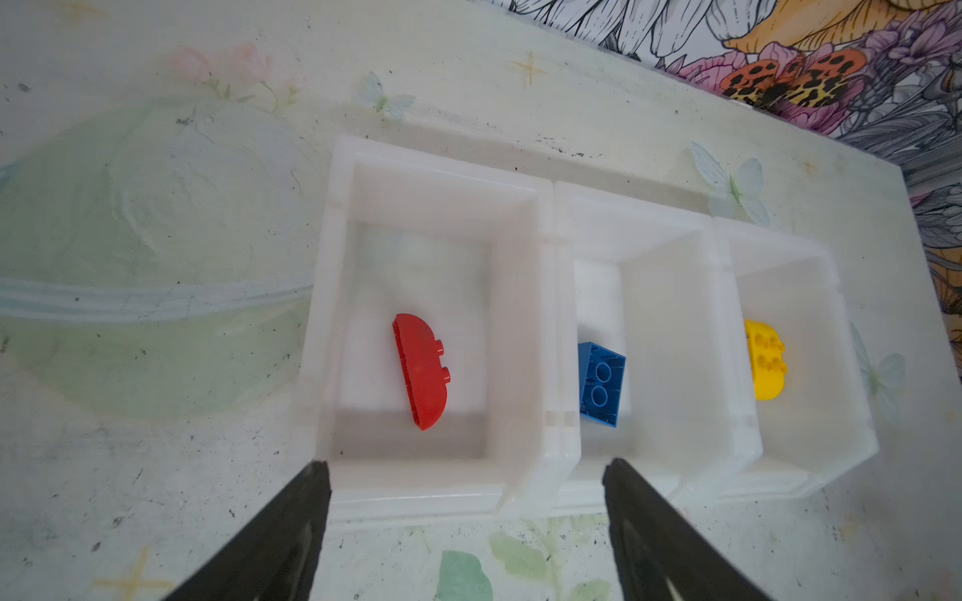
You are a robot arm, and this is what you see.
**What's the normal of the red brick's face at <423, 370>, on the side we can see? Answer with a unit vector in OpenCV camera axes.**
x=0.31, y=-0.20, z=-0.93

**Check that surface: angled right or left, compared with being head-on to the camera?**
Right

